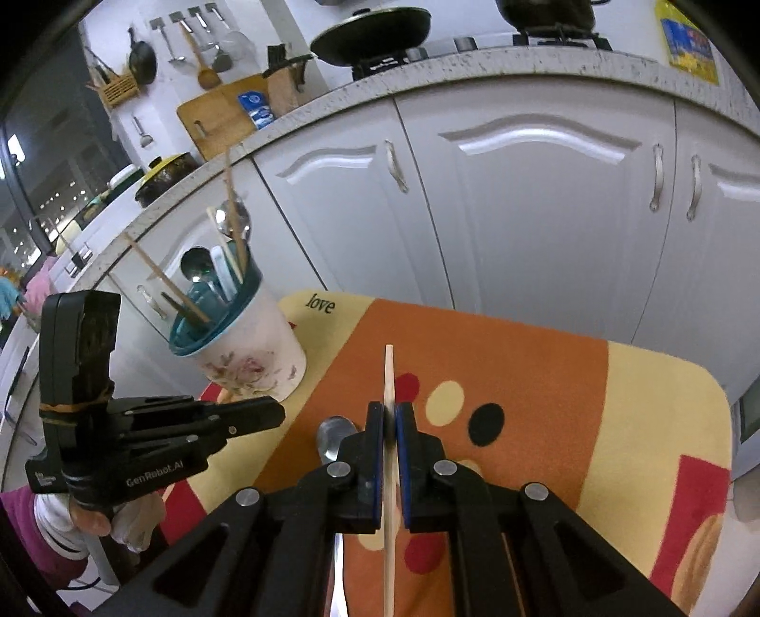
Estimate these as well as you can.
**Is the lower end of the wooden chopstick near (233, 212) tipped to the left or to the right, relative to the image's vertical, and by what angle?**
9 degrees right

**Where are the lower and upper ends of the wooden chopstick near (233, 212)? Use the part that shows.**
(245, 274) and (225, 149)

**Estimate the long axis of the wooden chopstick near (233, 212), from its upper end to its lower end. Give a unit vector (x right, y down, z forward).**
x=0.08, y=0.91, z=0.40

